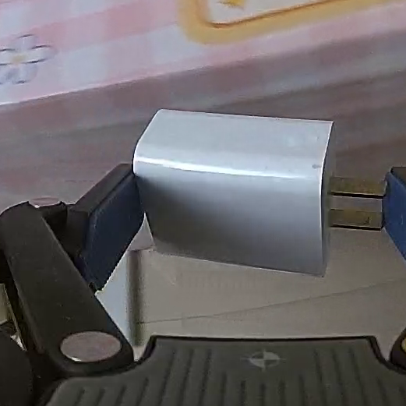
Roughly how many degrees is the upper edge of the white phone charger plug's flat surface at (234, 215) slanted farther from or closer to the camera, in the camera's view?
Closer to the camera by 40°.
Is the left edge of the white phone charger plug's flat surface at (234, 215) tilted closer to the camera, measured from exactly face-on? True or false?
False.
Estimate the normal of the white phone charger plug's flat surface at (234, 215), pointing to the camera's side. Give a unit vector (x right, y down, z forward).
(-0.30, 0.61, -0.74)
